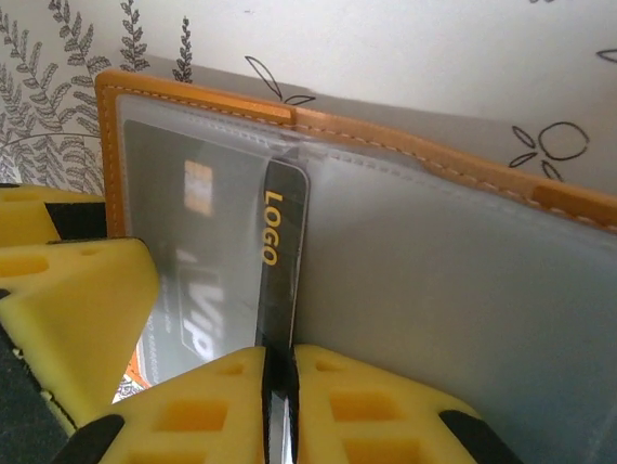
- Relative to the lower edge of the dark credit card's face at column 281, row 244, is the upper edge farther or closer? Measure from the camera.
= closer
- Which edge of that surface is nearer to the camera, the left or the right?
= the right edge
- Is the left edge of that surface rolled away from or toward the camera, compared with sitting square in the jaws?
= away from the camera
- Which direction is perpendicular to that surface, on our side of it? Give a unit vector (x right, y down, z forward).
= (-0.48, 0.28, -0.83)
